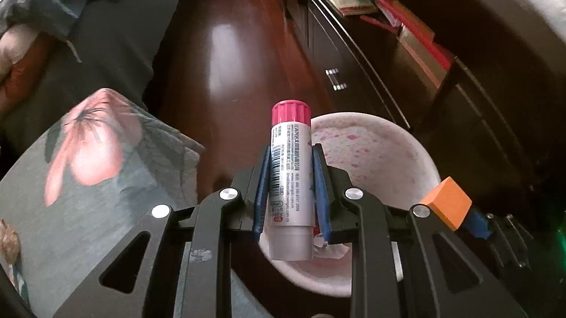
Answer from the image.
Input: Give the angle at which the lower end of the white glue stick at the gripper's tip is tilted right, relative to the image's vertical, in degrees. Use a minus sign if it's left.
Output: 0
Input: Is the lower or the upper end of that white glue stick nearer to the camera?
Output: lower
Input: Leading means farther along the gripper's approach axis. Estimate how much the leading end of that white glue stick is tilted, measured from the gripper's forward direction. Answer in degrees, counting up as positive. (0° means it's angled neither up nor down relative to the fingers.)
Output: 42
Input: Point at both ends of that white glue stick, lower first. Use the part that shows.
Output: 290,260 and 291,100
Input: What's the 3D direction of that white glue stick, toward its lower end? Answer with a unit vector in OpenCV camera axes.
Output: [-0.02, 0.96, -0.28]
